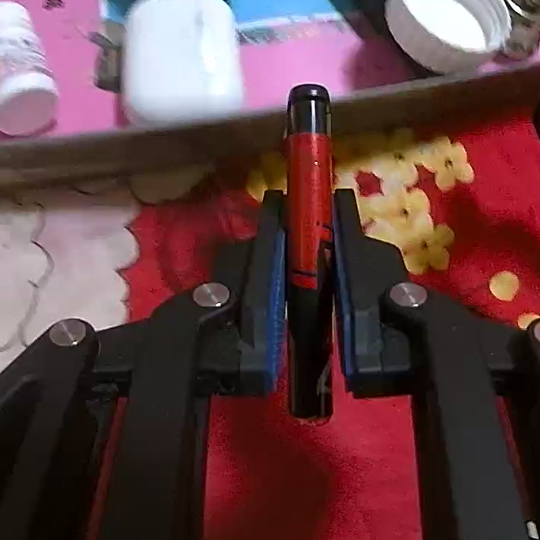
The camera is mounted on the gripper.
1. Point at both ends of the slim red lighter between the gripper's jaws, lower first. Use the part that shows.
column 311, row 422 and column 305, row 84
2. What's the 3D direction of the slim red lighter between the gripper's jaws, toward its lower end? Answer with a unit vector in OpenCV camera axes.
(0.01, 1.00, 0.07)
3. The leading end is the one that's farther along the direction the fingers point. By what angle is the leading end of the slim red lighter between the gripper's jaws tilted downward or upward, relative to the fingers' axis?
Up by 56 degrees
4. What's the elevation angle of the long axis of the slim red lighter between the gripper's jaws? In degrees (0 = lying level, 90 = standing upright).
12 degrees
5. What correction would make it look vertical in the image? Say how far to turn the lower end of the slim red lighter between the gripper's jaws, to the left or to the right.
Turn it left by 1 degree
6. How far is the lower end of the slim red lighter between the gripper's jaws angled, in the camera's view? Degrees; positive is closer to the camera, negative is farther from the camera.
-2
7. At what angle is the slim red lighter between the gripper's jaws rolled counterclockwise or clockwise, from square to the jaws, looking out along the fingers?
CCW by 1 degree
